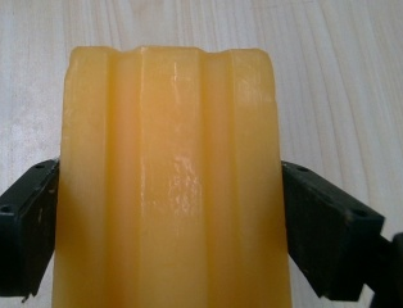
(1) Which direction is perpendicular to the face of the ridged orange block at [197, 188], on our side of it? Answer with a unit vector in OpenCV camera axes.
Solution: (0.30, -0.15, -0.94)
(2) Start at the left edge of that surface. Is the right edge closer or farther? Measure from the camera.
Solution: Farther.
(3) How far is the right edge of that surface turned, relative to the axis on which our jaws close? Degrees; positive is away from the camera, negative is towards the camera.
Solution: 4
